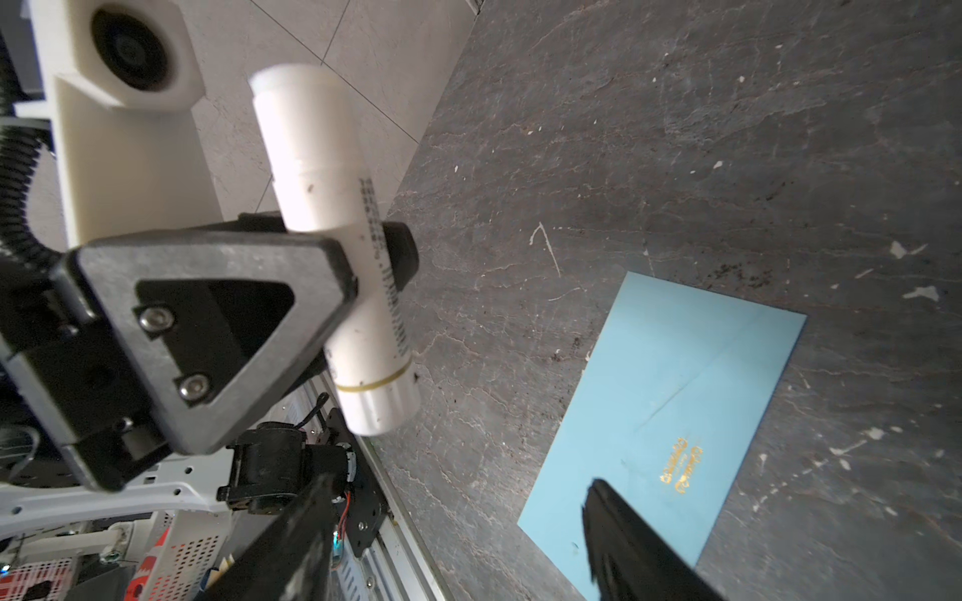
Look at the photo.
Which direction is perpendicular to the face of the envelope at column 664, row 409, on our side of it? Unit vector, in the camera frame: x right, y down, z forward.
(-0.63, -0.30, -0.71)
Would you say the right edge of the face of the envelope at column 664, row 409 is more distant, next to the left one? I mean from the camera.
no
